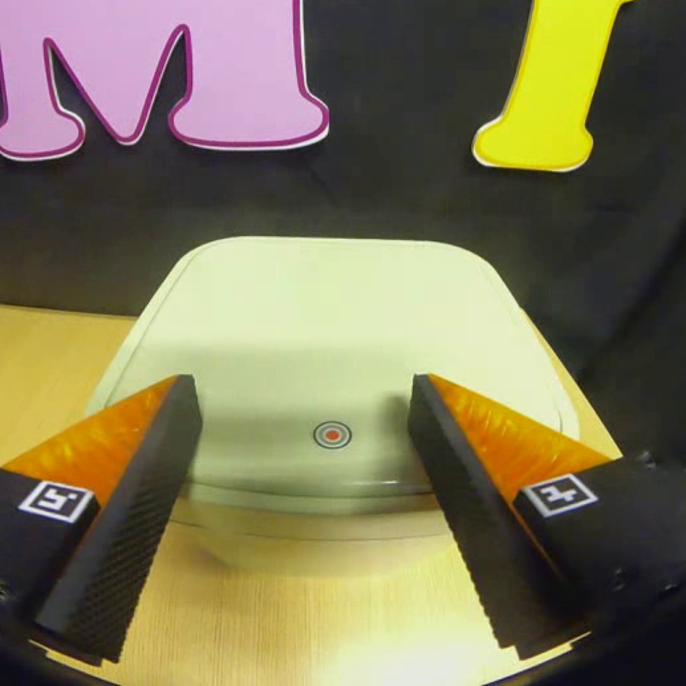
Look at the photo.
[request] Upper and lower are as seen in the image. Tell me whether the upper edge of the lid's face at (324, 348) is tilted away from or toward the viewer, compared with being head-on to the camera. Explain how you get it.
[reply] Normal (right, down, forward): x=0.07, y=-0.71, z=-0.70
Result: Away
